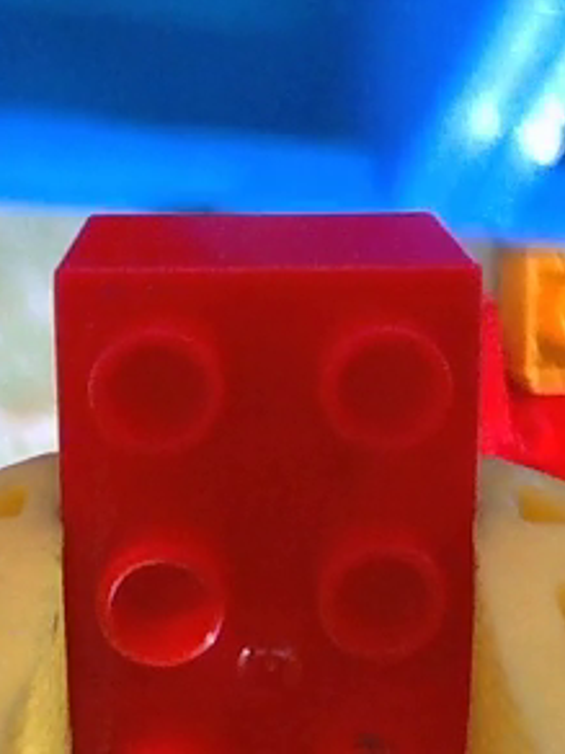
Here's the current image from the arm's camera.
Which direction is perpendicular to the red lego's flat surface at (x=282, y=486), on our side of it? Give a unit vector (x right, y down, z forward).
x=0.06, y=0.31, z=-0.95
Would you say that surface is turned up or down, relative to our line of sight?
Down.
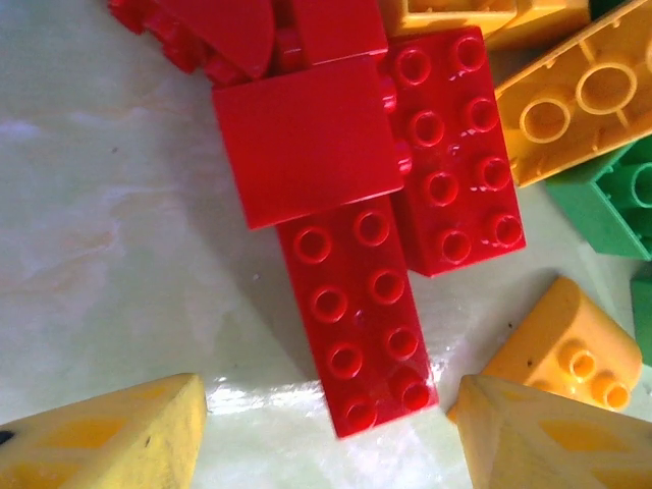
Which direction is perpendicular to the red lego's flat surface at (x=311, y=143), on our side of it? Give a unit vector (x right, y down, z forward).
x=0.14, y=0.09, z=-0.99
